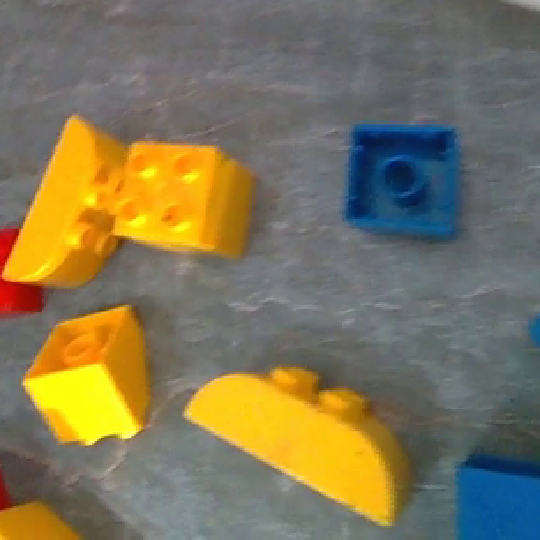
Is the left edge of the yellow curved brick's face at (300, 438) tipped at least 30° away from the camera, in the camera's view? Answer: No
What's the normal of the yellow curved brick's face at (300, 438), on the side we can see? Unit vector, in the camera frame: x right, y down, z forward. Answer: [-0.33, -0.12, -0.94]
